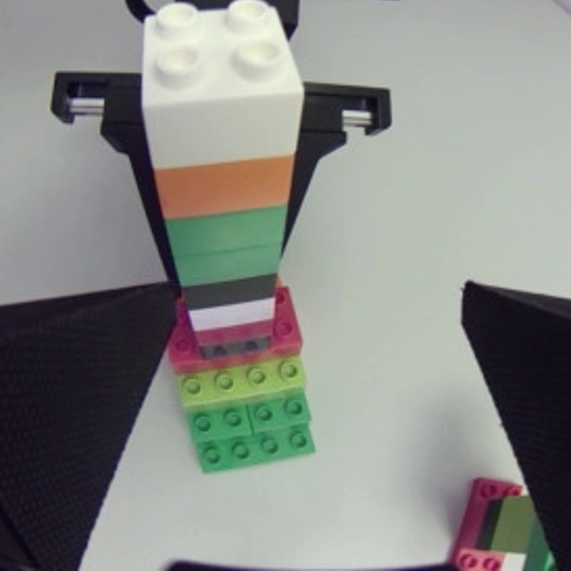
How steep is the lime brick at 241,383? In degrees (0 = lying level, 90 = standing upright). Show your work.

Ends: right 303,371; left 180,393
Axis, left to right (right, down, forward): x=0.98, y=-0.21, z=0.04
Up: x=0.05, y=-0.44, z=-0.90
Result: 6 deg

